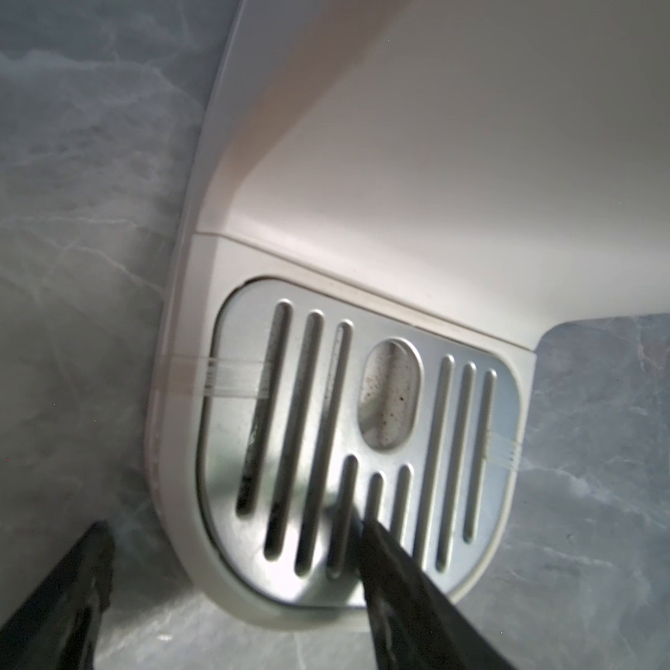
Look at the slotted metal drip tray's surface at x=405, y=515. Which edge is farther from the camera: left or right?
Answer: right
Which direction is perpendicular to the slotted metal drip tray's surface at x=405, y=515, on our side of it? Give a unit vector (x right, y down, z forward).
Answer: (0.56, -0.01, -0.83)
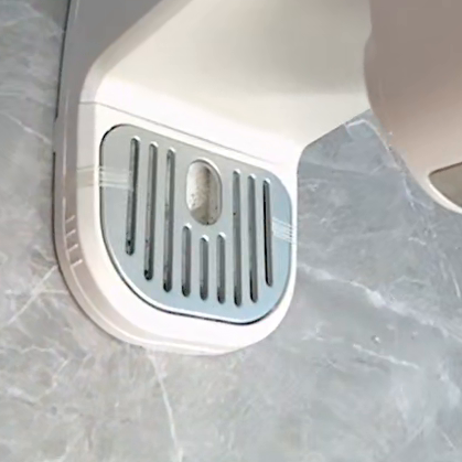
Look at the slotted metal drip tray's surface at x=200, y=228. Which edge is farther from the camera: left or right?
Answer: right
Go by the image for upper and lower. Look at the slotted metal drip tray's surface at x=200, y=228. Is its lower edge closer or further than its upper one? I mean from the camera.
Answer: closer
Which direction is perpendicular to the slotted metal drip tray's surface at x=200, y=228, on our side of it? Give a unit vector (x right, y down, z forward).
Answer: (0.60, -0.27, -0.75)
